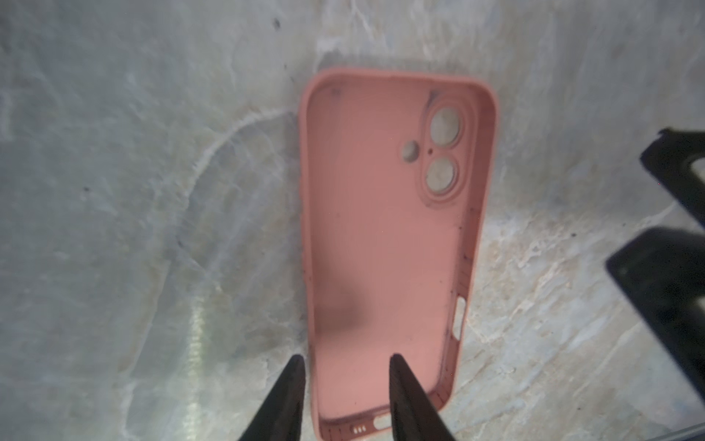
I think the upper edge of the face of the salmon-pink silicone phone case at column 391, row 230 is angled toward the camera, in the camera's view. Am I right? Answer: Yes
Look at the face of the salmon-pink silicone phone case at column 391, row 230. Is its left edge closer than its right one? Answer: Yes
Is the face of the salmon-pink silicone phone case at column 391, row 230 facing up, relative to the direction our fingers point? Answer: Yes
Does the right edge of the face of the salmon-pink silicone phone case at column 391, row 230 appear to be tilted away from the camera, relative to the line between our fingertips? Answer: Yes
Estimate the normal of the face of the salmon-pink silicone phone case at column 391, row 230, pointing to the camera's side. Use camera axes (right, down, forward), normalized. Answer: (0.30, 0.25, -0.92)
